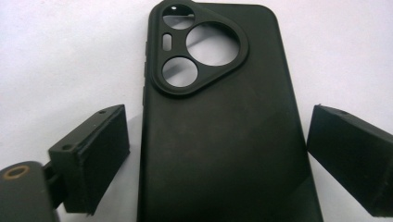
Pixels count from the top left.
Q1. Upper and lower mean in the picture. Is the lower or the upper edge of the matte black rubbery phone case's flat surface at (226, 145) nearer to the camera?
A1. the lower edge

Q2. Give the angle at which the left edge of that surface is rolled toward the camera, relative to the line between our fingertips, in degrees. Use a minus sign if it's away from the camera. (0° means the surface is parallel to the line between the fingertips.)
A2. 3

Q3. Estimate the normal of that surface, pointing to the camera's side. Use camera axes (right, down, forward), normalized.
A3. x=0.05, y=-0.32, z=-0.95

